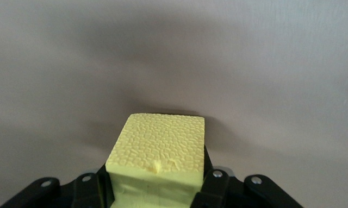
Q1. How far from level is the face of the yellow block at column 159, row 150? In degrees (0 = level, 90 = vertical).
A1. 88°.

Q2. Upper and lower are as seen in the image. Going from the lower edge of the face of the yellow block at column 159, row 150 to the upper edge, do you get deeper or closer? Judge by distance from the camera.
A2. Deeper.

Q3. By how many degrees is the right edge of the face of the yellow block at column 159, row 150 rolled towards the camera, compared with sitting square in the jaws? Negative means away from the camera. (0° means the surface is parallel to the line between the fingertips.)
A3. 0

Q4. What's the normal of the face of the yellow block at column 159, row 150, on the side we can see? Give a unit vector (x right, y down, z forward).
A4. (-0.01, -0.90, -0.44)

